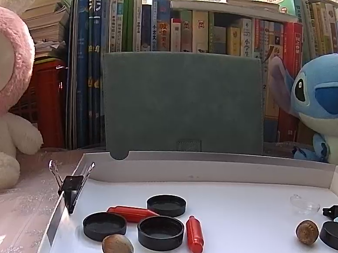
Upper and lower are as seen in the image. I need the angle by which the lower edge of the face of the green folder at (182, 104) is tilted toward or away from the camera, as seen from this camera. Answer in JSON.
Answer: {"direction": "toward", "degrees": 7}
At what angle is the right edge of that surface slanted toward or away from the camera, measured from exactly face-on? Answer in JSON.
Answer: {"direction": "away", "degrees": 11}
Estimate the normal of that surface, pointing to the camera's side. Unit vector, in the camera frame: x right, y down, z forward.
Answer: x=0.15, y=-0.05, z=-0.99
